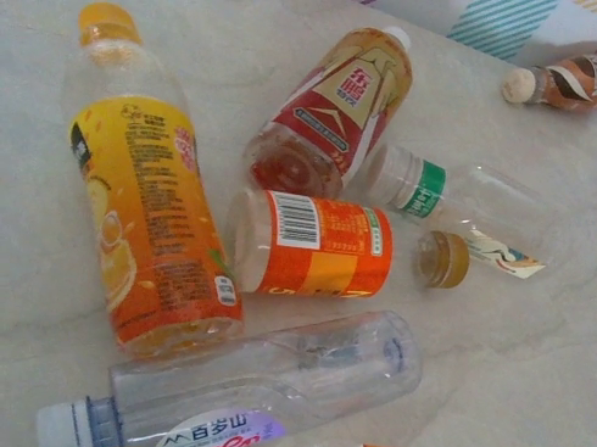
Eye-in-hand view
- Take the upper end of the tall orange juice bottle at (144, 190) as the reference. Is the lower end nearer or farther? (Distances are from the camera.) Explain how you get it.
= Ends: lower (180, 347); upper (101, 2)
Axis, upper to lower (right, down, forward): x=0.27, y=0.86, z=-0.44
Result: Nearer
